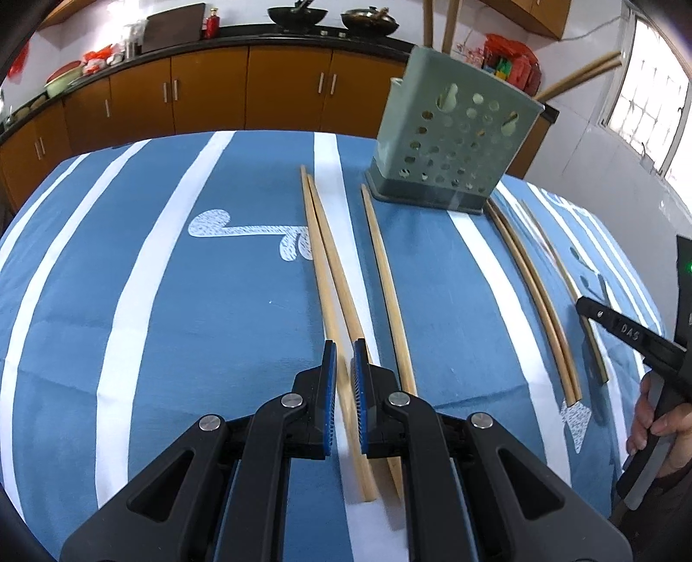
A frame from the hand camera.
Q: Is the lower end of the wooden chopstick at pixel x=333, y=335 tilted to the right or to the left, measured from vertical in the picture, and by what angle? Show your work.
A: Ends: lower x=370, y=501; upper x=303, y=165
Result: 11° right
